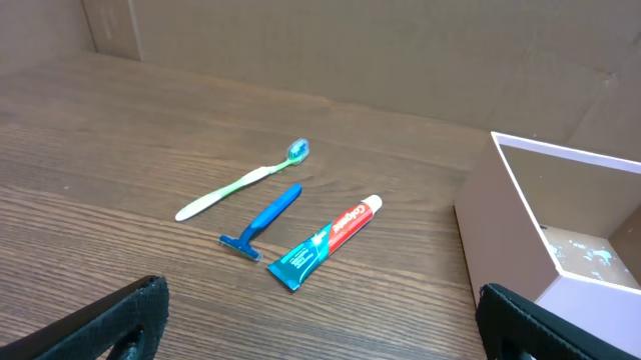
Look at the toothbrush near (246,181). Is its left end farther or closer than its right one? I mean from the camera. Closer.
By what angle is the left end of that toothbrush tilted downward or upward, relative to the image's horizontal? Downward by 26 degrees.
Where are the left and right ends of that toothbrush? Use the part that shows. (174,217) and (311,148)
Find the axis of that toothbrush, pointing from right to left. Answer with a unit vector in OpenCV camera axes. [-0.65, 0.39, -0.65]
